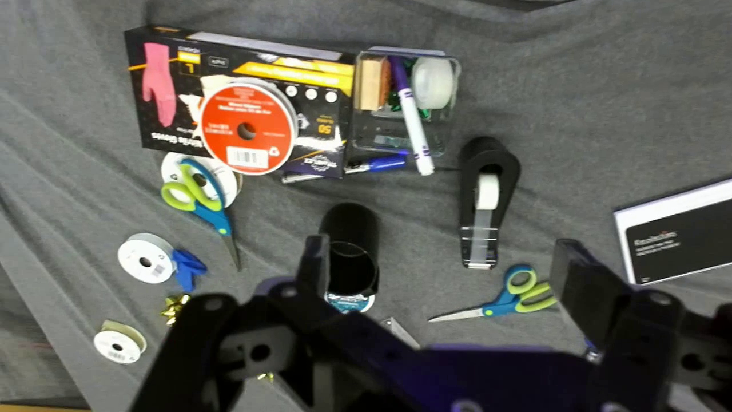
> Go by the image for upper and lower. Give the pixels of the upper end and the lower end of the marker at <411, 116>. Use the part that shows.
<394, 54> and <427, 175>
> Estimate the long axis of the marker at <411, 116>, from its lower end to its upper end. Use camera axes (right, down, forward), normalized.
(-0.23, -0.95, 0.20)
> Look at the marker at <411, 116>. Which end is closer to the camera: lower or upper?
The lower end.
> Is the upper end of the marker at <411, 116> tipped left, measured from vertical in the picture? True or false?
True.
